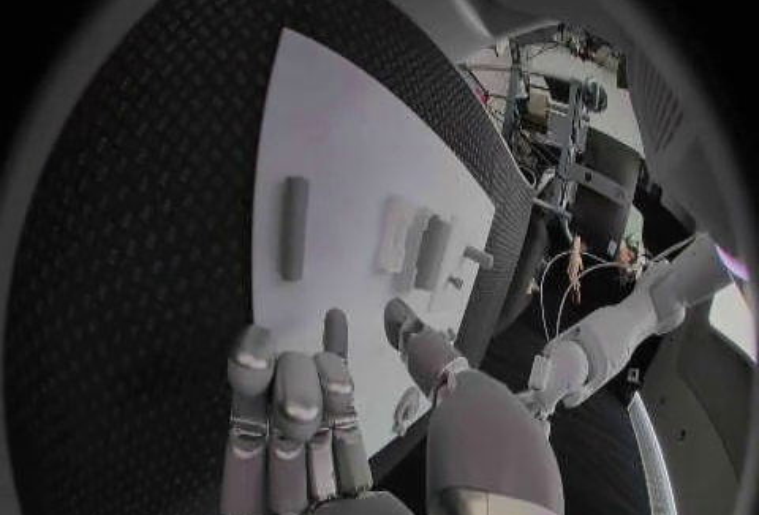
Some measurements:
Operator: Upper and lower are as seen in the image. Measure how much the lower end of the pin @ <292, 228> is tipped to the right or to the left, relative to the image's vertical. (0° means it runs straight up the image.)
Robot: To the left by 4 degrees.
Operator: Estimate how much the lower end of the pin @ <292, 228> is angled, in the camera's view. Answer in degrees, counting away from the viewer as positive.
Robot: 6
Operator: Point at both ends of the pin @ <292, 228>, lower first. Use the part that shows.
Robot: <290, 280> and <297, 176>
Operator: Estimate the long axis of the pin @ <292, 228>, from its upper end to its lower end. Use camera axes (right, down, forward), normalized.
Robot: (-0.21, 0.97, 0.15)
